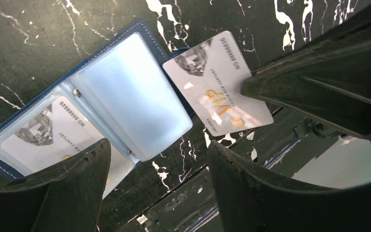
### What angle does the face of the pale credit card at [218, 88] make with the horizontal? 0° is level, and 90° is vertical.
50 degrees

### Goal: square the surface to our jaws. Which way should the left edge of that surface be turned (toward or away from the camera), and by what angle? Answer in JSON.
{"turn": "toward", "degrees": 16}

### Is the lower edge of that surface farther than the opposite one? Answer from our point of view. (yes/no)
yes

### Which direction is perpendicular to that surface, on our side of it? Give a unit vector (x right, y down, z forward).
[-0.20, 0.67, -0.71]

